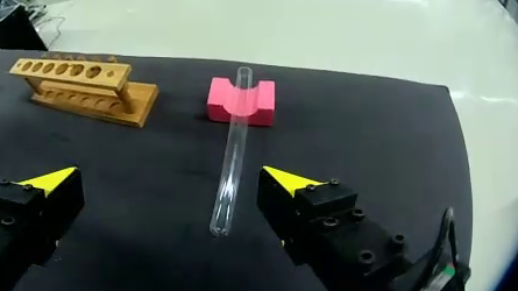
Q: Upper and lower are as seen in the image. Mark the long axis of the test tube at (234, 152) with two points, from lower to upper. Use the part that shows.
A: (218, 236) and (245, 66)
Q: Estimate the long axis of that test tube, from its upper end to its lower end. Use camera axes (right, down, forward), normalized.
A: [-0.09, 0.94, -0.33]
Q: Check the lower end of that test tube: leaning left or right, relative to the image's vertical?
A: left
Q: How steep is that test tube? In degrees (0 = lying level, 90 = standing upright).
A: 10 degrees
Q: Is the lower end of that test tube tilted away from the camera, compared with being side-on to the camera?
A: no
